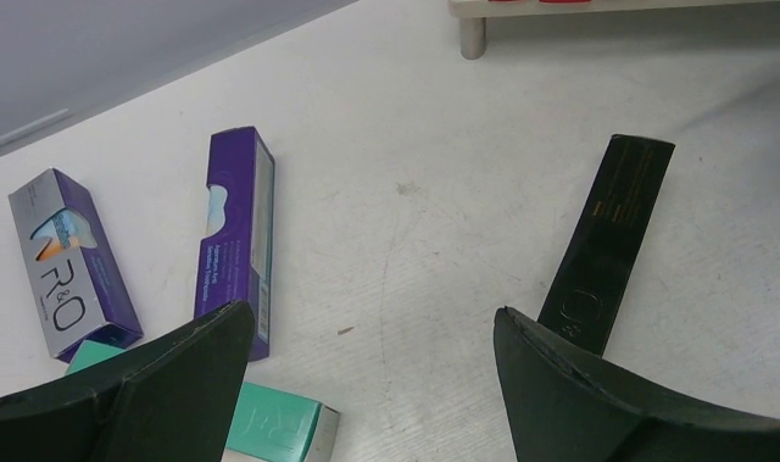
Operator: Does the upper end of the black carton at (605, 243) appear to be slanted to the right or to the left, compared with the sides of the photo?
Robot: To the right.
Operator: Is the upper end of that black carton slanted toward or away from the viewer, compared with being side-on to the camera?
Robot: Away from the viewer.
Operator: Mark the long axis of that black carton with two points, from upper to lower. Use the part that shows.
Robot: (646, 137) and (566, 342)
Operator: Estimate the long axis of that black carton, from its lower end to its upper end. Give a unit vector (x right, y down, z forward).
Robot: (0.46, -0.82, 0.34)
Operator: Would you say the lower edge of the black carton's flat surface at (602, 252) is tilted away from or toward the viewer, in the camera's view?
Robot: Toward the viewer.
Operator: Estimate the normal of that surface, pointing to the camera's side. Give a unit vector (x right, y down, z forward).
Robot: (-0.18, -0.47, -0.86)
